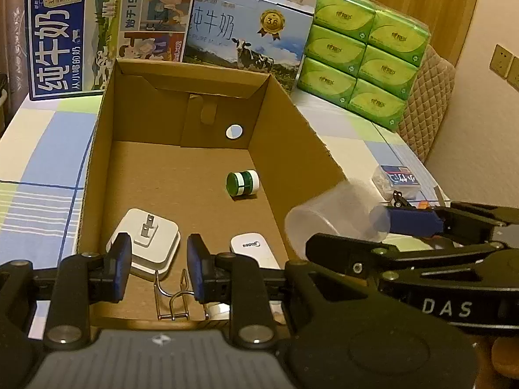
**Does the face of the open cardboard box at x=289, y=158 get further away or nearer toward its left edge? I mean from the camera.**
Further away.

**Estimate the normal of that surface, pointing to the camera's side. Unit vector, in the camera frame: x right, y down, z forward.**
[-0.91, -0.03, -0.41]

